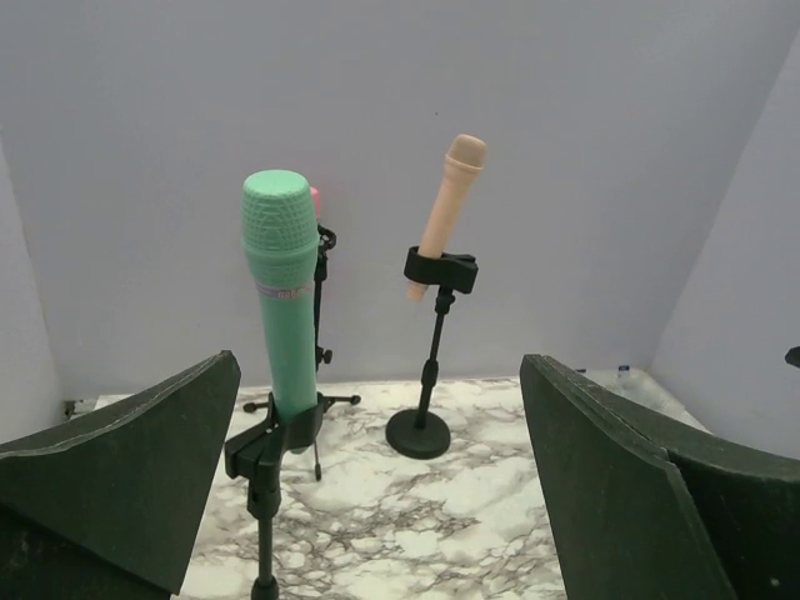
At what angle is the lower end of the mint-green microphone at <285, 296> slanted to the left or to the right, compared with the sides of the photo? 5° to the right.
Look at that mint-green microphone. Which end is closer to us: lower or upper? The upper end.
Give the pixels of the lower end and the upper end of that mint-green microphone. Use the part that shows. <296, 420> and <275, 170>
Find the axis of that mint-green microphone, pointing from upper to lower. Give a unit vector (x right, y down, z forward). (-0.09, 0.76, 0.64)
